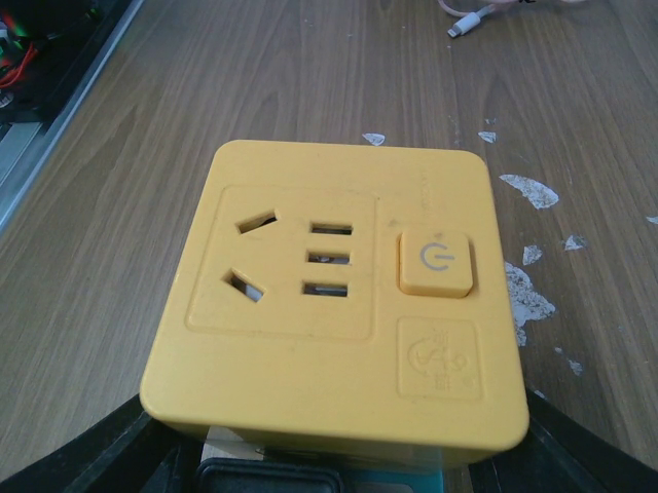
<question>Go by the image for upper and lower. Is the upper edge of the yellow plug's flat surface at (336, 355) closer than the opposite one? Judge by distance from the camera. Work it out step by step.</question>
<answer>Normal (right, down, forward): (-0.04, -0.53, -0.85)
Result: No</answer>
